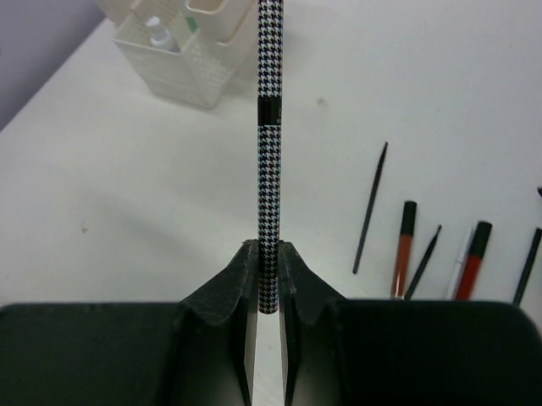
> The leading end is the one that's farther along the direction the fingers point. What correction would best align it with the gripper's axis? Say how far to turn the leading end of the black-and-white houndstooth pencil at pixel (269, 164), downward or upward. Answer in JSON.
{"turn": "down", "degrees": 54}
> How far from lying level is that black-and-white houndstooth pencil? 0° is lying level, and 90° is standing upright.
36°
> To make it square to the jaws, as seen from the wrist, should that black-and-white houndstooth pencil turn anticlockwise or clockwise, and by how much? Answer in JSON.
{"turn": "anticlockwise", "degrees": 1}
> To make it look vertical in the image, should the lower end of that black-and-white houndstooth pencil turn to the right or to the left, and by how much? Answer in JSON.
{"turn": "right", "degrees": 1}
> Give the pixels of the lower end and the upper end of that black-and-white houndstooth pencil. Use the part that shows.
(268, 313) and (271, 0)
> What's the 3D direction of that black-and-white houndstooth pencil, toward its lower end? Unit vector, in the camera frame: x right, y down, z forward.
(-0.01, 0.97, 0.22)
